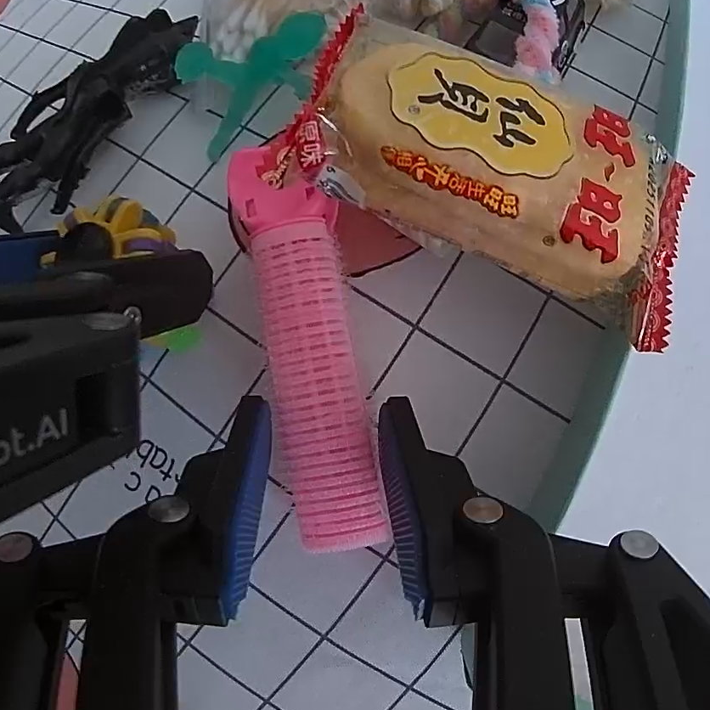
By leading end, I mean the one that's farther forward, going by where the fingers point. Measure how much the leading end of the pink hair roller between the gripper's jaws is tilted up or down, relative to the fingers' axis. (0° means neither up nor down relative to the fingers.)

61° up.

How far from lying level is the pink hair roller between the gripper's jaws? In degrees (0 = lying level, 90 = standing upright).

8°.

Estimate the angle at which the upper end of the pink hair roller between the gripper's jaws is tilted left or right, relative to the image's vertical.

11° left.

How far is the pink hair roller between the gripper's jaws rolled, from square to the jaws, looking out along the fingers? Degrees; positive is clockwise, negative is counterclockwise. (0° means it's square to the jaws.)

-12

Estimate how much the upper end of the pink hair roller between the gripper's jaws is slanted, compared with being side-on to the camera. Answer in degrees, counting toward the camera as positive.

-7

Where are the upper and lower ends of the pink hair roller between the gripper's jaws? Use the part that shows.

[275, 143] and [352, 550]

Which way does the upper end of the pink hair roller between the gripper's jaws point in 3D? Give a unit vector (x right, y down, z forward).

[-0.20, -0.98, 0.08]

